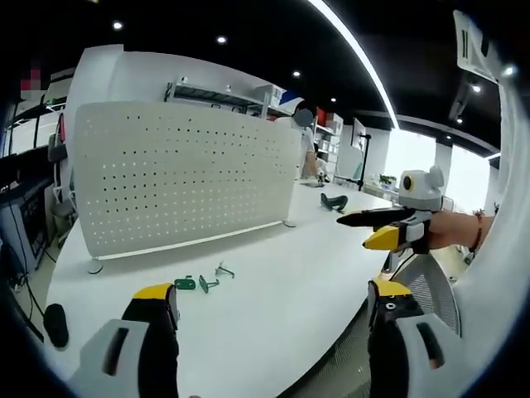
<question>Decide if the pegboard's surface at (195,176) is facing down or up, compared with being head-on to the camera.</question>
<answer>Down.</answer>
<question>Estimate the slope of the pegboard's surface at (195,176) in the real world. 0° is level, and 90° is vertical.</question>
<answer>90 degrees.</answer>
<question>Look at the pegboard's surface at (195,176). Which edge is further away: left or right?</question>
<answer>Right.</answer>
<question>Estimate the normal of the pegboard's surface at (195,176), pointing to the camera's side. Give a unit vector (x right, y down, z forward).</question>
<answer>x=0.65, y=0.29, z=-0.70</answer>
